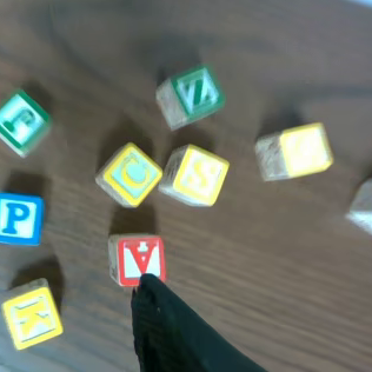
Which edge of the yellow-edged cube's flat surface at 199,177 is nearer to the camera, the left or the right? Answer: Left.
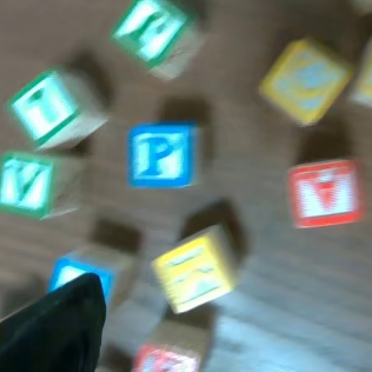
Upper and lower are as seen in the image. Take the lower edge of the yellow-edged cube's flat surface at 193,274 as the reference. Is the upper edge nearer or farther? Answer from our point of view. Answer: Nearer.
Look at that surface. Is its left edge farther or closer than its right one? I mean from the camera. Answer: Farther.
